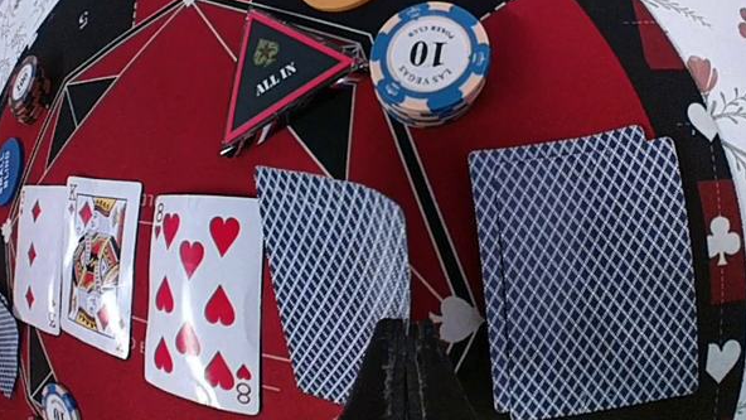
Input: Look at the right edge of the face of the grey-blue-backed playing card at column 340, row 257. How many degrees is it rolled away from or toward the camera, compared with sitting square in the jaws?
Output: 3 deg away from the camera.
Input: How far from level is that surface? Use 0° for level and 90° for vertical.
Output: 16 deg.
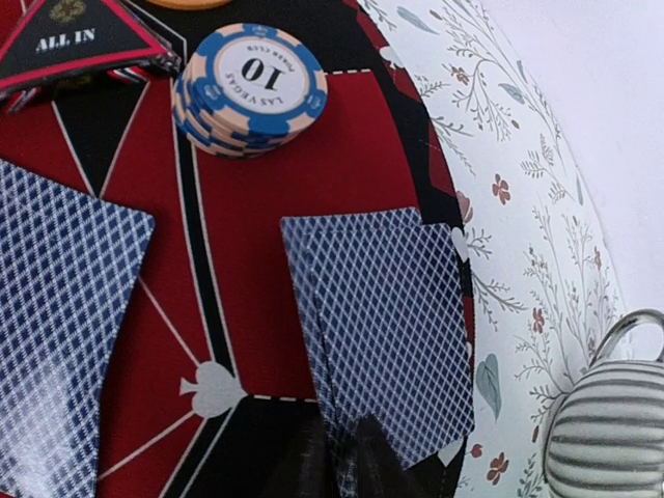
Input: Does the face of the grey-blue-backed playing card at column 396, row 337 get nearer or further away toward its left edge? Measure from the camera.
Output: Nearer.
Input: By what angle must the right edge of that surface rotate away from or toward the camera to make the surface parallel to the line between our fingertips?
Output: Turn it 31 deg toward the camera.
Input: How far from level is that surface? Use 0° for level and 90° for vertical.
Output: 1 deg.
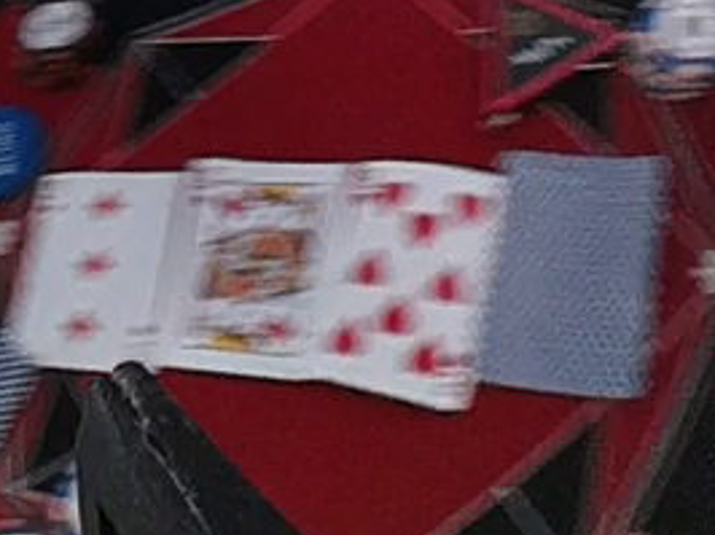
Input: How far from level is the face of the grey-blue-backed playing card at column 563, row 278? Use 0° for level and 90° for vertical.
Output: 1 deg.
